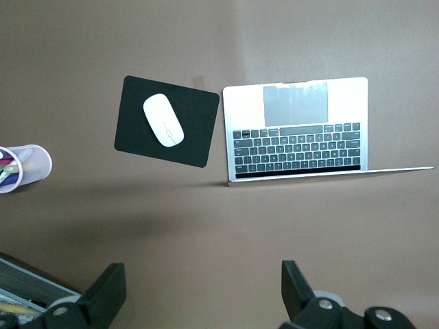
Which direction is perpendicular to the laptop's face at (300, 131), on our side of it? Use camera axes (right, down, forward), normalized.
[-0.02, 0.13, -0.99]
